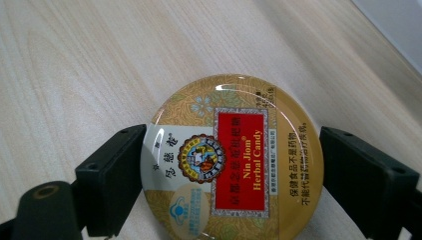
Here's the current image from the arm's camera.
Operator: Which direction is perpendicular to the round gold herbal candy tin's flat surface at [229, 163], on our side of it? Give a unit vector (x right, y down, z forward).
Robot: x=0.00, y=-0.21, z=-0.98
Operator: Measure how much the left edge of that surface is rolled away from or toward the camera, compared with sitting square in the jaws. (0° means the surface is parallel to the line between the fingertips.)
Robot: 0 degrees
